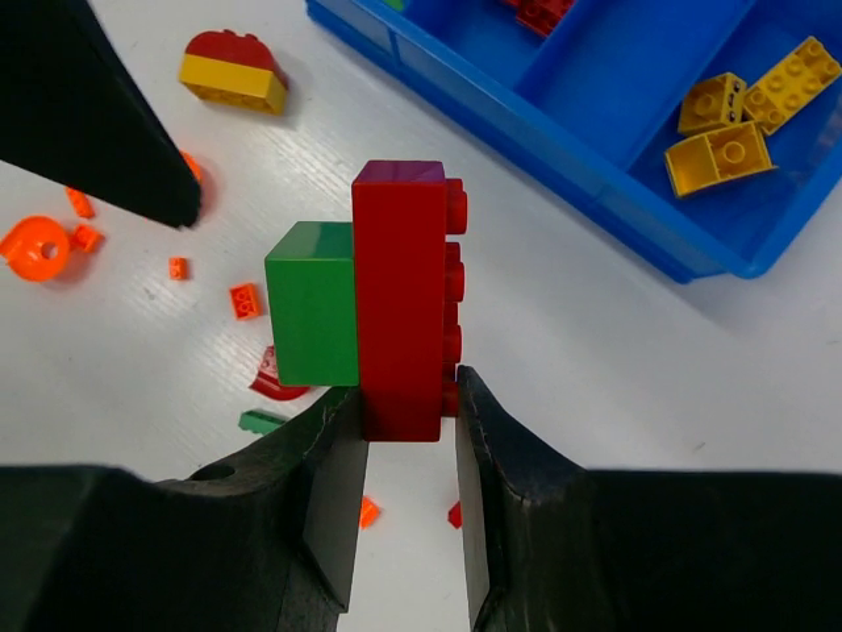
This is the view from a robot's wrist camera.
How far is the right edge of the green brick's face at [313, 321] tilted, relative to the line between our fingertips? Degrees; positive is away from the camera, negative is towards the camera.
0
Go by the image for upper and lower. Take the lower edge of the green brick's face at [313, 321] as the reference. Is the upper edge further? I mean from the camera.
No.
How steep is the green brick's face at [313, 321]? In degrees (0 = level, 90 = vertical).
24 deg.
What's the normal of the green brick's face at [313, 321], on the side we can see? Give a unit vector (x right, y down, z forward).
(-0.03, 0.40, -0.92)
